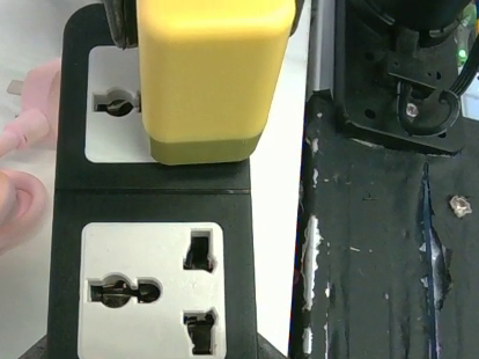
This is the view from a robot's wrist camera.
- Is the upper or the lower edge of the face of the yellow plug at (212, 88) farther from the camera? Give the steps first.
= Normal (right, down, forward): x=0.09, y=0.85, z=-0.51
Result: the lower edge
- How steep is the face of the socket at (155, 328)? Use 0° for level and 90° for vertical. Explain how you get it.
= Normal (right, down, forward): x=0.13, y=-0.42, z=-0.90
Up: x=0.30, y=-0.52, z=-0.80
Result: 13 deg
